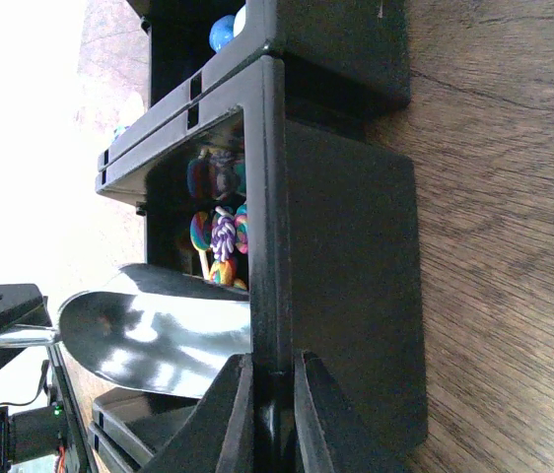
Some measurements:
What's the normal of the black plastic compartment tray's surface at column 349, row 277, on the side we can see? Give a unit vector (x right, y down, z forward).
x=0.68, y=-0.06, z=-0.73
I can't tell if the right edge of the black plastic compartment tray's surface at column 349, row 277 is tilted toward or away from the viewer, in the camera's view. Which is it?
away
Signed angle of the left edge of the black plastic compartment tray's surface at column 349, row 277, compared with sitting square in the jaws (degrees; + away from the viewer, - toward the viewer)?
-42
